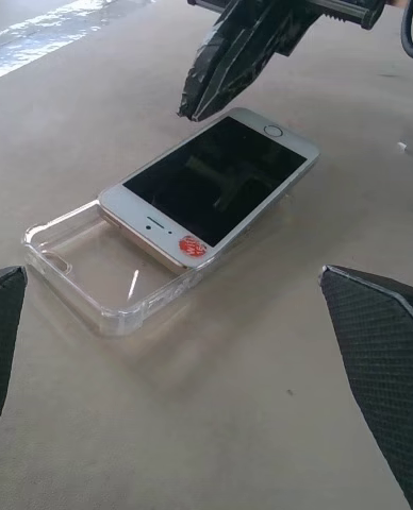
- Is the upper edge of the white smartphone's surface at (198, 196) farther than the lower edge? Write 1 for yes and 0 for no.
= 1
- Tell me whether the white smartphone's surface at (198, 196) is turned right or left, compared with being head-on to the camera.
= Right
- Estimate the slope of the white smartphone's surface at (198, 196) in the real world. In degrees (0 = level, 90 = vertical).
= 7 degrees
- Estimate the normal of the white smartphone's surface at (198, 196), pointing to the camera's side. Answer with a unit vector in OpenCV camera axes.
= (0.20, -0.59, -0.78)
